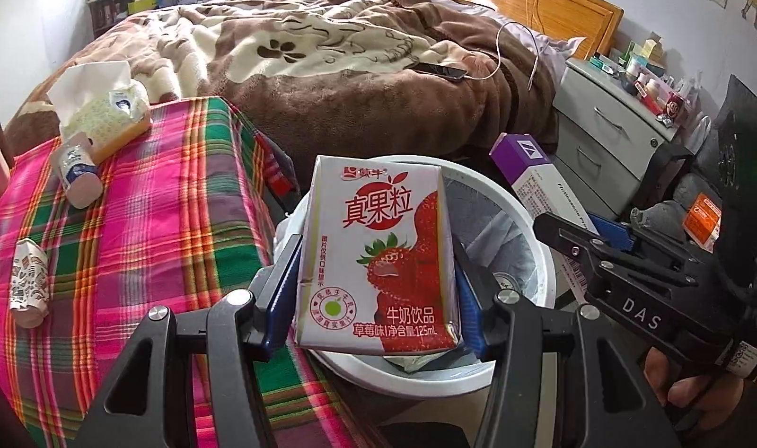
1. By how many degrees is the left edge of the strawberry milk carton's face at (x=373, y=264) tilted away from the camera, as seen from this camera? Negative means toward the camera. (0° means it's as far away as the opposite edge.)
-4
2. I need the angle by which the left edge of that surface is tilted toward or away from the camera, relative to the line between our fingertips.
Toward by 3°.
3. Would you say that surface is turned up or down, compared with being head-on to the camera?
Up.
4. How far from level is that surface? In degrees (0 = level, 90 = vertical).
16°.
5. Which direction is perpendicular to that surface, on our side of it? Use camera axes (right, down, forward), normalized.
(0.08, -0.36, -0.93)
